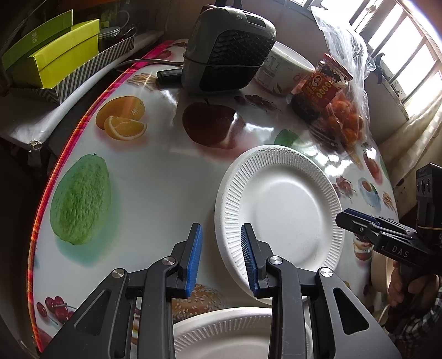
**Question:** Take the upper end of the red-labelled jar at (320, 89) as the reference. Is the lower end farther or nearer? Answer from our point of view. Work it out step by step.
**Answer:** Ends: lower (300, 116); upper (339, 62)
Axis, upper to lower (right, down, forward): (-0.26, 0.49, 0.83)
Result: farther

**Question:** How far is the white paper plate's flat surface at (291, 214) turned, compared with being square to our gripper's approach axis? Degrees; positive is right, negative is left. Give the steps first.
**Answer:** Normal (right, down, forward): (0.29, -0.36, -0.89)
Fingers: (-0.02, -0.23, 0.97)
Result: 19

